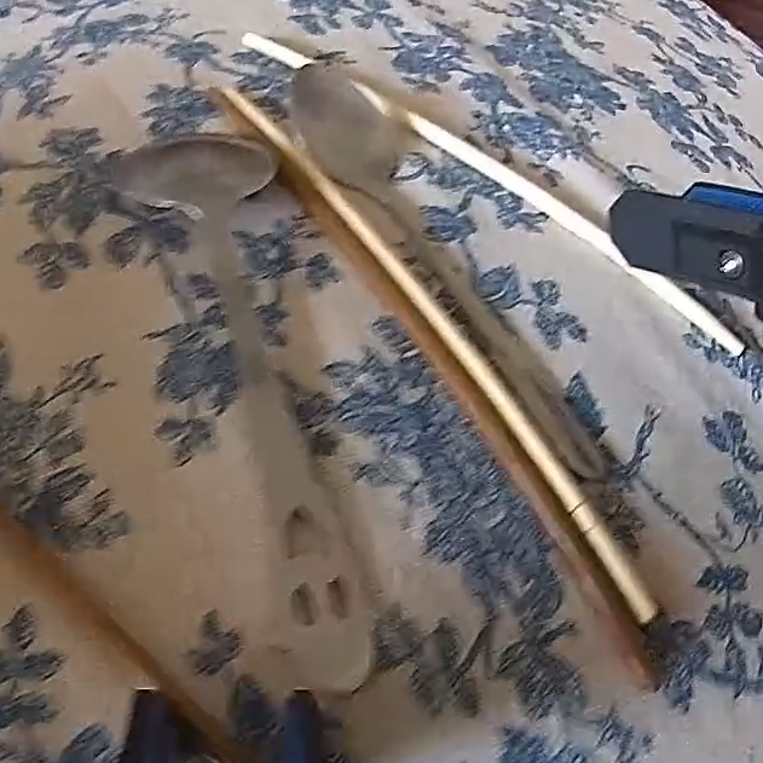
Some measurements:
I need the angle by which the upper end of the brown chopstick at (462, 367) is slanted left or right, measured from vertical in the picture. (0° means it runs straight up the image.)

left by 37°

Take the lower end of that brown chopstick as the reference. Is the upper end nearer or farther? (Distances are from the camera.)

farther

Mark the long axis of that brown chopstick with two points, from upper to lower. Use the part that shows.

(218, 87) and (666, 676)

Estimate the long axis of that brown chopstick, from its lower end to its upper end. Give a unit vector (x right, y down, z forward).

[-0.52, -0.74, 0.43]

